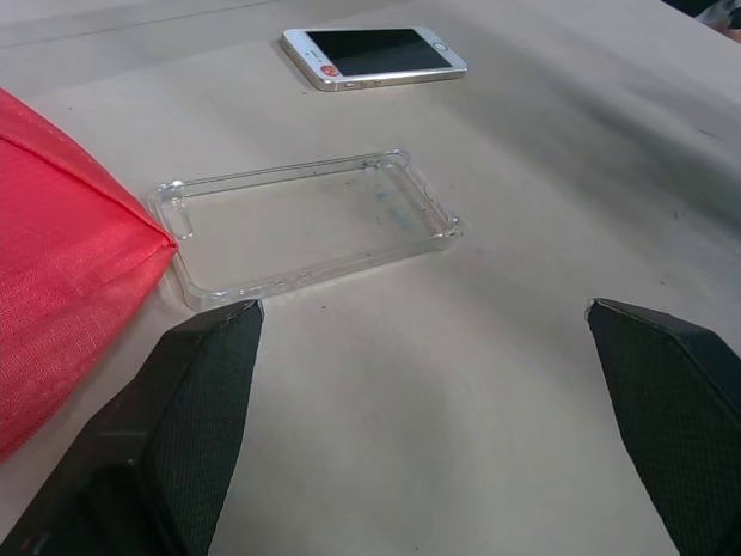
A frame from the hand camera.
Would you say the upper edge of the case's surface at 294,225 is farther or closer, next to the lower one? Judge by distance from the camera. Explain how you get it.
Normal (right, down, forward): [0.25, -0.61, -0.75]
Result: Farther

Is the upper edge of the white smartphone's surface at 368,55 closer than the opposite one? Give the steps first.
Normal (right, down, forward): [0.23, -0.61, -0.76]
Result: No

